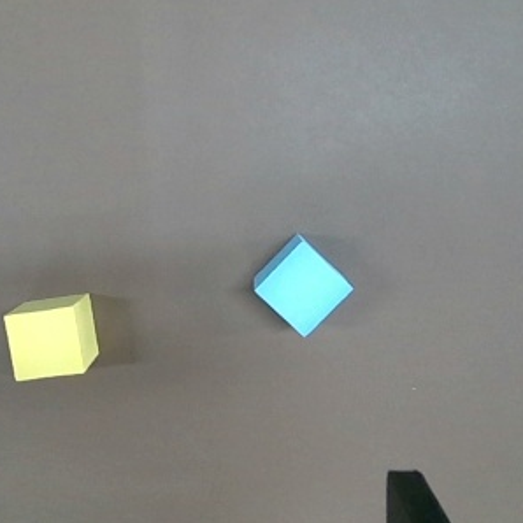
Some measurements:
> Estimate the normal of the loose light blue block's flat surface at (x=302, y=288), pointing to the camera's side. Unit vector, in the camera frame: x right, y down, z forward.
[0.03, 0.09, -1.00]
